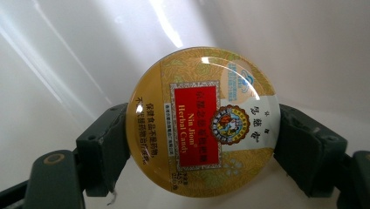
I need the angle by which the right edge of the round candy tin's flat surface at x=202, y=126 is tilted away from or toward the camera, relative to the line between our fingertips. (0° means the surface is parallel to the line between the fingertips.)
Away by 2 degrees.
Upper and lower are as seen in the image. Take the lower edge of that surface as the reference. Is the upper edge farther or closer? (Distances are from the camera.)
Closer.
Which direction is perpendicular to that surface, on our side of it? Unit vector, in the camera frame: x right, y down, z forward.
x=0.04, y=0.18, z=-0.98
